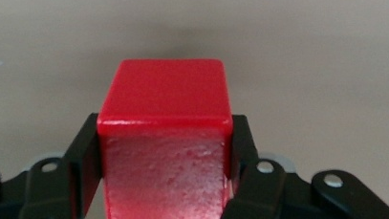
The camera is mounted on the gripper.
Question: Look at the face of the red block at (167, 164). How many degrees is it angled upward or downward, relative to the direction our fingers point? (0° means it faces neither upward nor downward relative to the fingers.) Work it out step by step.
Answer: Normal (right, down, forward): (0.01, 0.50, -0.87)
Fingers: (-0.01, -0.38, 0.92)
Result: 7 degrees down

